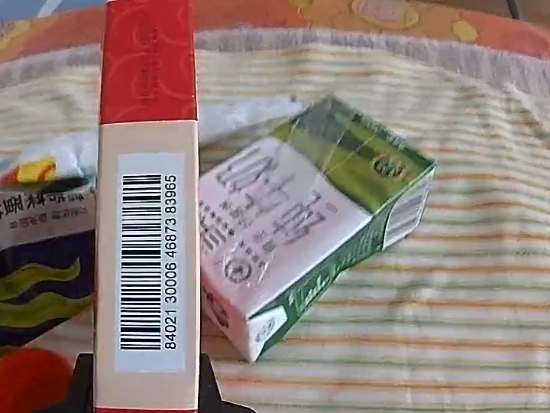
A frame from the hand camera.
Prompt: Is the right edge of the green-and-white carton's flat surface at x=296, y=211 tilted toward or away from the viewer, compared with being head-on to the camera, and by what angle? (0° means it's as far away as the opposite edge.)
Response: toward by 2°

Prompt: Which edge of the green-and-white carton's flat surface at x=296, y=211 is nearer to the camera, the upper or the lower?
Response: lower

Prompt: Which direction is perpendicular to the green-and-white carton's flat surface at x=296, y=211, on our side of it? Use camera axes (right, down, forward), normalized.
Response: [-0.06, -0.65, -0.76]

